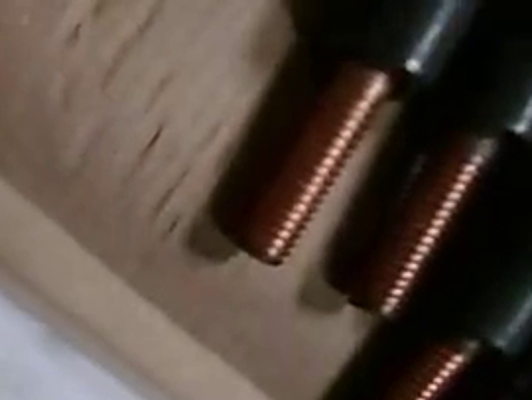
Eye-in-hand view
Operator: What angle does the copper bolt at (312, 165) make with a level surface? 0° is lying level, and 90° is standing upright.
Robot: 5°
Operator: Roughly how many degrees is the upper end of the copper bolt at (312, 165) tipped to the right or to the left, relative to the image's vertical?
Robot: 31° to the right
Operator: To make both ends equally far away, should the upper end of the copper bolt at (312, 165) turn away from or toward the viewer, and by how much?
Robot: turn it 10° toward the viewer
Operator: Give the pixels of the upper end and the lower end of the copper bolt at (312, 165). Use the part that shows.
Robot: (372, 66) and (256, 256)
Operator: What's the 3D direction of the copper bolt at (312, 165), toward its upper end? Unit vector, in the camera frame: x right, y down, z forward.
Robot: (0.47, -0.87, 0.13)
